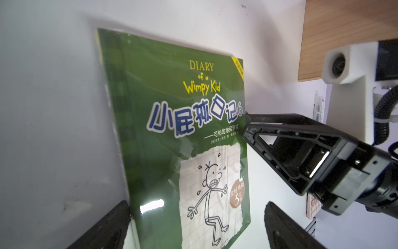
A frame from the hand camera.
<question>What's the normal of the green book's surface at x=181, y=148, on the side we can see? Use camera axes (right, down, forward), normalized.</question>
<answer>[0.64, 0.04, -0.77]</answer>
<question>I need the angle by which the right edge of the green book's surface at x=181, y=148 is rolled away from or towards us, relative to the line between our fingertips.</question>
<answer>away by 39°</answer>
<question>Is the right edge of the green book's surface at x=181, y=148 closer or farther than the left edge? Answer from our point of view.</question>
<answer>farther</answer>
